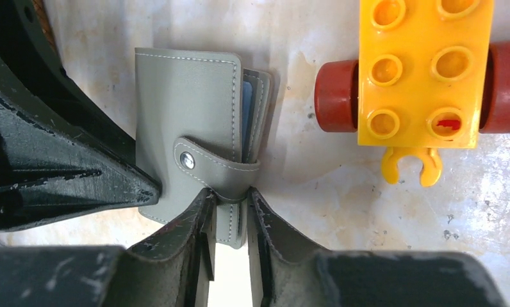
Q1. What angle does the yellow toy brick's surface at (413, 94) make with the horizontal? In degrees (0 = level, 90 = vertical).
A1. 0 deg

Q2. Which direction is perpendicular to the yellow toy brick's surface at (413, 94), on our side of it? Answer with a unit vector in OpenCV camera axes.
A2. x=-0.48, y=0.22, z=-0.85

